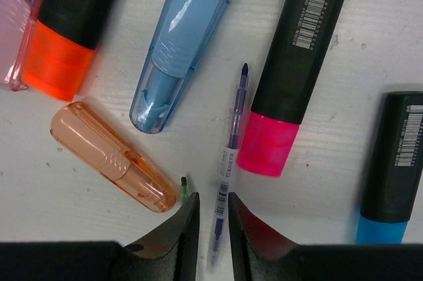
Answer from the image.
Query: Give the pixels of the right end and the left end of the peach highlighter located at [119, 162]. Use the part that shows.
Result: [172, 207] and [59, 110]
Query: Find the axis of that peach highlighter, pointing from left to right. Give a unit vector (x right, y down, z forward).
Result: [0.68, 0.70, 0.22]
